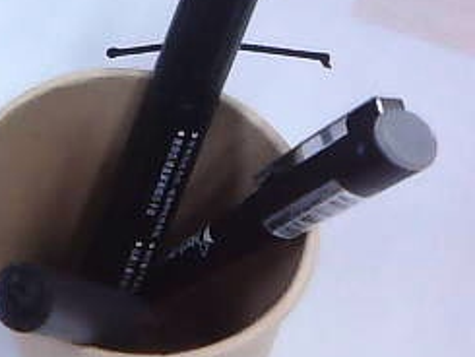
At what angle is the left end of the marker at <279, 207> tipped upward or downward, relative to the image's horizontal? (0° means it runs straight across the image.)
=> 32° downward
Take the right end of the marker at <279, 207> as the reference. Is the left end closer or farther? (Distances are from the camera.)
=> farther
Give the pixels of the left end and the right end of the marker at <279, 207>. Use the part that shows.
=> <145, 292> and <420, 117>
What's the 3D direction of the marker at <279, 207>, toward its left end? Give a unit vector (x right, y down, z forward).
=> [-0.47, 0.37, 0.80]
